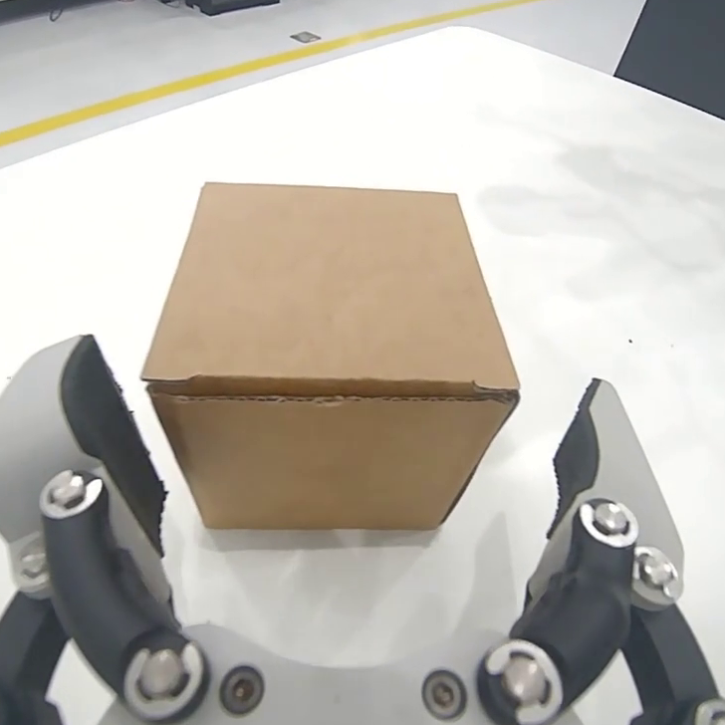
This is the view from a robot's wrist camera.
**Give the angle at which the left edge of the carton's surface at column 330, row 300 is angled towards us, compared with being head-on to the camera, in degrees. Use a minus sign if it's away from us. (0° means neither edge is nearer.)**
4

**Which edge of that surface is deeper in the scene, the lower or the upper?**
The upper edge

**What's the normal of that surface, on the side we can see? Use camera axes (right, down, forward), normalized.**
[0.10, -0.63, -0.77]

